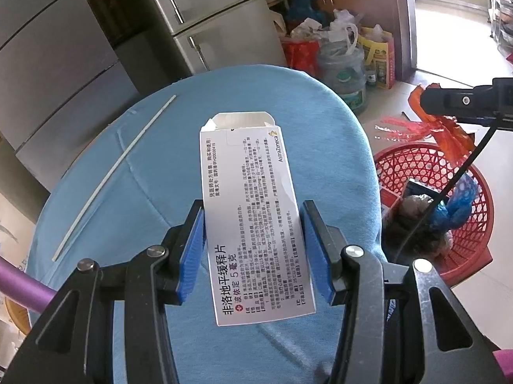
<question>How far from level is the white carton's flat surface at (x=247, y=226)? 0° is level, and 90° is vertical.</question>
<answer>29 deg</answer>
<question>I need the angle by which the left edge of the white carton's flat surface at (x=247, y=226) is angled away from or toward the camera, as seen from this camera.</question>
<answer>toward by 3 deg</answer>
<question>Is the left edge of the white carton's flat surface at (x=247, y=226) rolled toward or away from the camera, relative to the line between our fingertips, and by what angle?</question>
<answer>toward by 3 deg</answer>
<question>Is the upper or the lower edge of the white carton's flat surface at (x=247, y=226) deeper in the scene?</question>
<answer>upper</answer>
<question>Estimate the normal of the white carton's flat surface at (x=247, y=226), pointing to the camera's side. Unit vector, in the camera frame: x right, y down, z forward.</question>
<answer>[0.08, -0.30, -0.95]</answer>
